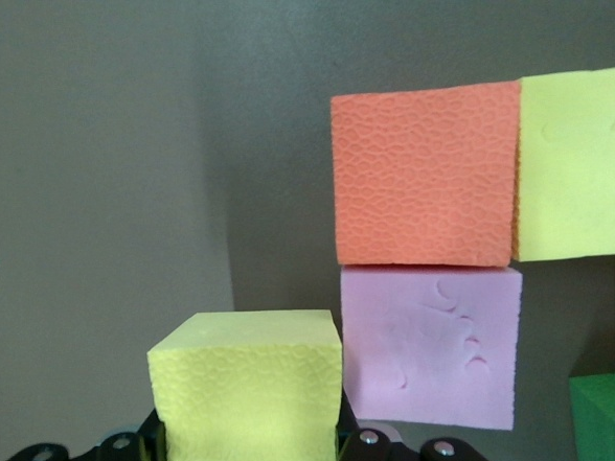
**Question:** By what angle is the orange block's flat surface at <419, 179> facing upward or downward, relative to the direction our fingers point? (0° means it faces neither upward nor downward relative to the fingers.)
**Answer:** 3 degrees downward

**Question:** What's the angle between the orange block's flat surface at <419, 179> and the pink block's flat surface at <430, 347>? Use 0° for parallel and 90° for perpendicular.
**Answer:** 1 degree

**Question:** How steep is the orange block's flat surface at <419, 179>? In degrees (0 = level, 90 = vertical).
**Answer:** 1 degree

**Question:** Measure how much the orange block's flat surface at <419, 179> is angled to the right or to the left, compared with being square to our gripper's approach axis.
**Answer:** 12 degrees to the left

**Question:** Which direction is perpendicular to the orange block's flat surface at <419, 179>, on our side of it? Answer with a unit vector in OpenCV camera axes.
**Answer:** [-0.14, 0.12, -0.98]

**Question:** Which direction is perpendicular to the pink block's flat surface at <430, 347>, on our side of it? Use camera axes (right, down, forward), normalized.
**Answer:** [-0.13, 0.13, -0.98]

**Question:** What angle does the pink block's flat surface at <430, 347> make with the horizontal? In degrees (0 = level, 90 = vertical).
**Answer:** 1 degree

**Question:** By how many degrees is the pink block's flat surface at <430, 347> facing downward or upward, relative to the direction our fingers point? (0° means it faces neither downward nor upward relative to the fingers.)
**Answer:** 4 degrees downward

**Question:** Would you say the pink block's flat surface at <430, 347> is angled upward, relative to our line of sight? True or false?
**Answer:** false

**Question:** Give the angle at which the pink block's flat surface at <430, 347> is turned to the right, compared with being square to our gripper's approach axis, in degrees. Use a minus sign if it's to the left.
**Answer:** -11

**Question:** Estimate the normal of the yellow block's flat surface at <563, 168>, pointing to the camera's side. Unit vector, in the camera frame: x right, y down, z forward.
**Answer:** [-0.14, 0.14, -0.98]

